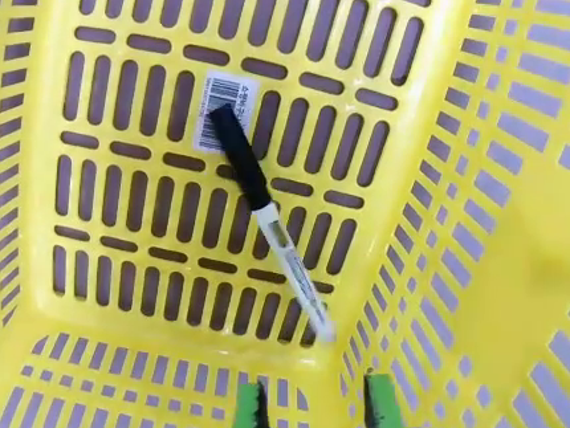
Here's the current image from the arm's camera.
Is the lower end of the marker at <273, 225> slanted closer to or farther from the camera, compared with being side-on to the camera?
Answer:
Farther
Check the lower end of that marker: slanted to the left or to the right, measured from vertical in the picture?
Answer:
Right
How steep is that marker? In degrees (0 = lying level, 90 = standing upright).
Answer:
4 degrees
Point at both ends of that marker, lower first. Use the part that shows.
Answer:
<330, 342> and <216, 108>
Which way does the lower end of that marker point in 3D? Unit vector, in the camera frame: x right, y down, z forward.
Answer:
x=0.38, y=0.81, z=0.44
